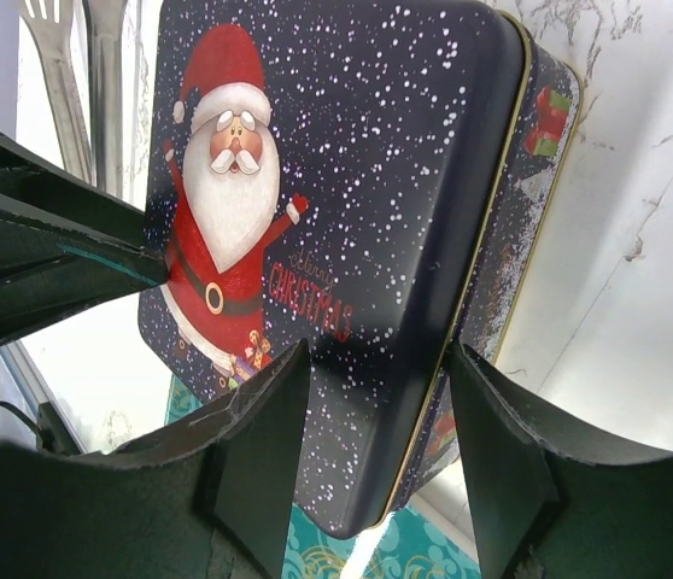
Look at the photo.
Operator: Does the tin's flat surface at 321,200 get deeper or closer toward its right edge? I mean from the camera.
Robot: Closer
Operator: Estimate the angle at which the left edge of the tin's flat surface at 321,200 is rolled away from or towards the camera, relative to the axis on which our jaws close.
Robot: Away from the camera by 40 degrees
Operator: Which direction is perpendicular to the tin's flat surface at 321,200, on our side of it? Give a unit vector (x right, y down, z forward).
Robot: (-0.71, 0.09, -0.70)
